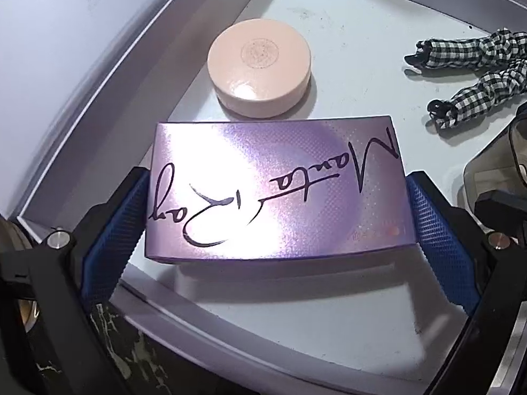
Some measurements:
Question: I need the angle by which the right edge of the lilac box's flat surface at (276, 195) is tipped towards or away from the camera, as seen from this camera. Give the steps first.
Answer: Normal (right, down, forward): [0.00, -0.23, -0.97]
Result: away from the camera by 2 deg

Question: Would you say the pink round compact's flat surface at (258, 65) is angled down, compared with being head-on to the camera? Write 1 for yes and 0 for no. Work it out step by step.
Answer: Normal (right, down, forward): [-0.02, -0.18, -0.98]
Result: 0

